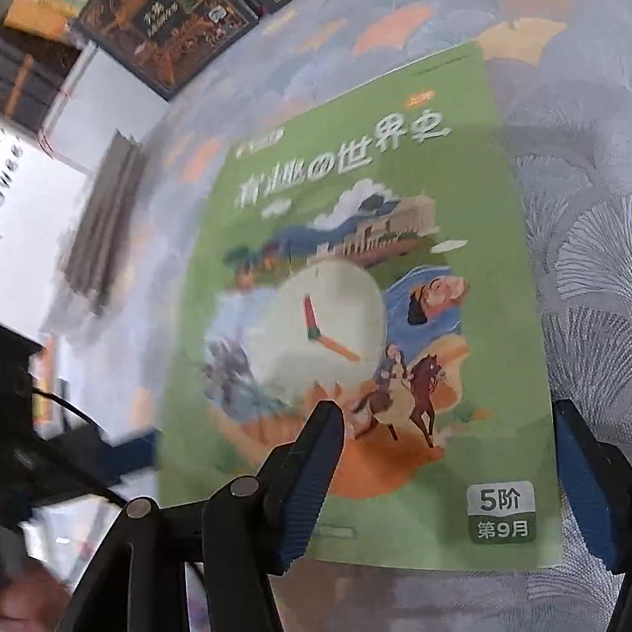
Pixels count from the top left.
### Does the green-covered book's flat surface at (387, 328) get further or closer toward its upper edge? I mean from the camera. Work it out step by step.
Normal (right, down, forward): x=-0.57, y=-0.28, z=-0.77
Result: Further

